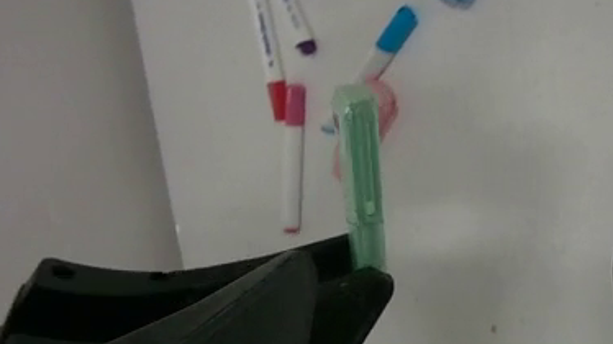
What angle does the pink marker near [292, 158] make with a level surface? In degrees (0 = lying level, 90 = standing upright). 0 deg
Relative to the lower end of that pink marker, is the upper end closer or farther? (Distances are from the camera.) Closer
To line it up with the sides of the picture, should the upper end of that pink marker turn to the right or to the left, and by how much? Turn it to the left by 2 deg
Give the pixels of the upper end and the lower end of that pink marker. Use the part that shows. [295, 84] and [289, 233]
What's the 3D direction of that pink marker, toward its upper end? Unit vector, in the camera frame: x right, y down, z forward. (0.04, -0.90, -0.44)
